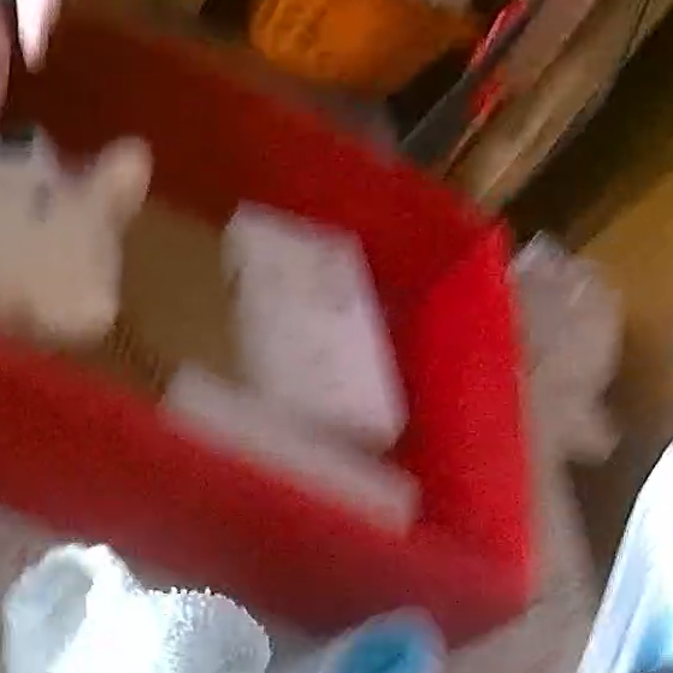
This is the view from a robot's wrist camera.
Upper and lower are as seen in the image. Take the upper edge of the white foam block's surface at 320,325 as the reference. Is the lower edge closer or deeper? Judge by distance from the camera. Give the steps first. Normal (right, down, forward): x=0.52, y=-0.58, z=-0.63
Result: closer
